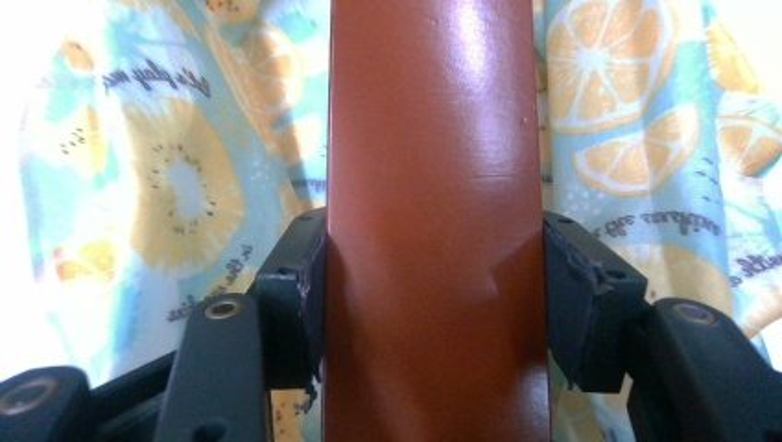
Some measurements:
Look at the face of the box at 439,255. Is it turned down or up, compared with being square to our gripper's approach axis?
up

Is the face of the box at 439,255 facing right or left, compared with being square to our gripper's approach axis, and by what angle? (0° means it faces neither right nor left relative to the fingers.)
left by 2 degrees

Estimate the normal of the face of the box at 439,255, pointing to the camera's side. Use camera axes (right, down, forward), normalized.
(-0.02, -0.16, -0.99)

